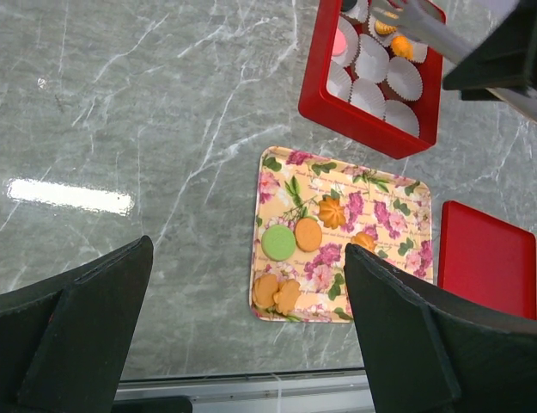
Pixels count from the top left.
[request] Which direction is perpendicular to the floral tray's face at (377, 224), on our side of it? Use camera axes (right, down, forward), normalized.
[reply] x=0.42, y=-0.16, z=-0.89
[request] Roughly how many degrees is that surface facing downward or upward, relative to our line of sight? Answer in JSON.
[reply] {"direction": "up", "degrees": 9}
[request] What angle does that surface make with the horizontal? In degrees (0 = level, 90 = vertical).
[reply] 0 deg
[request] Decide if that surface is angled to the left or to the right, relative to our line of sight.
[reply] Right
